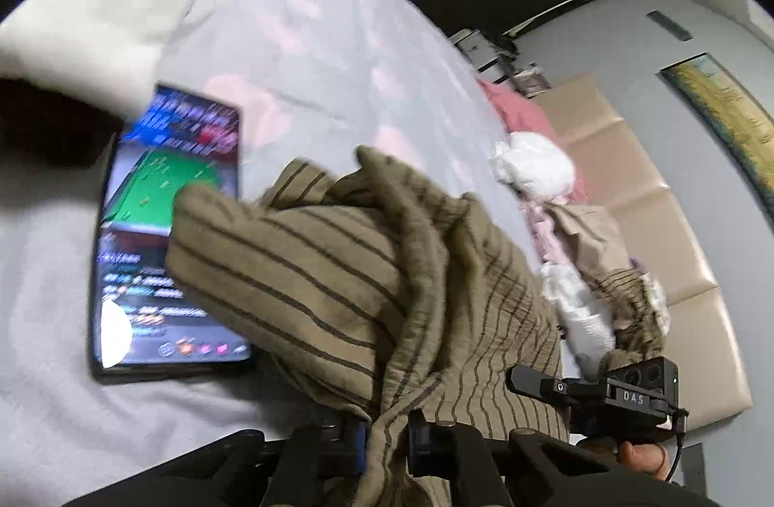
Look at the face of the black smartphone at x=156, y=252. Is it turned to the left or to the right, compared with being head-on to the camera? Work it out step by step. Normal (right, down, forward): x=0.72, y=-0.43, z=-0.55
Result: right
